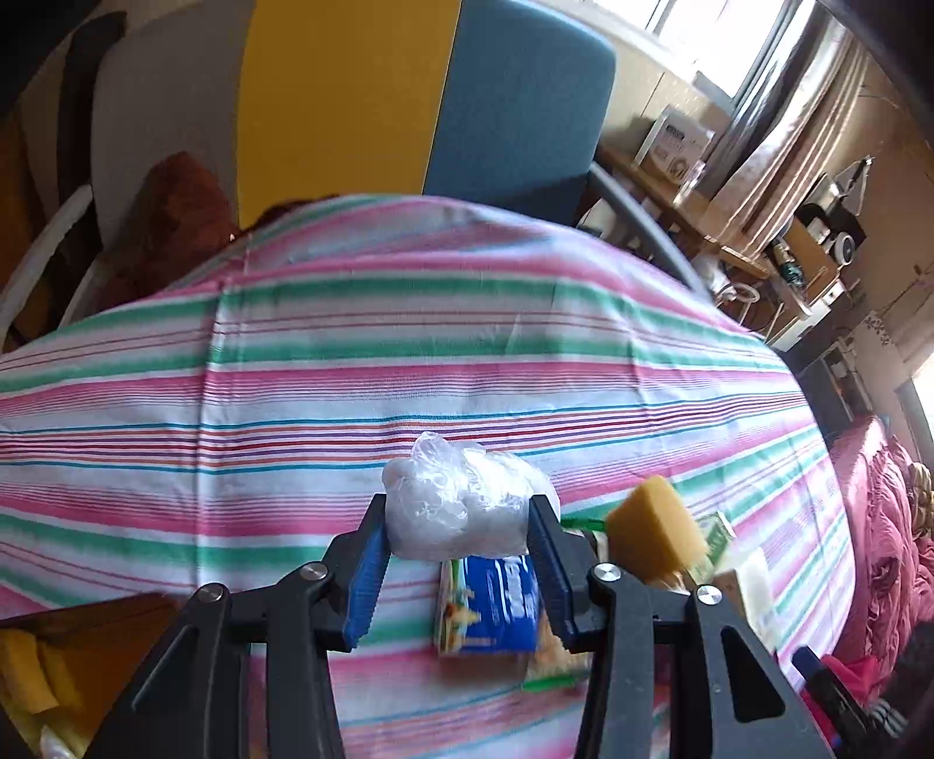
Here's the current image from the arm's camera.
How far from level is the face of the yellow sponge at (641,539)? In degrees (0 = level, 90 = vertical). 89 degrees
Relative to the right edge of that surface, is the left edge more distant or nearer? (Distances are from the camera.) more distant
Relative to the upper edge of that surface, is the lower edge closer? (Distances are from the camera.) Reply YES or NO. NO
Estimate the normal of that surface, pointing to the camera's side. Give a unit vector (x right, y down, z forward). [-0.89, 0.19, -0.42]
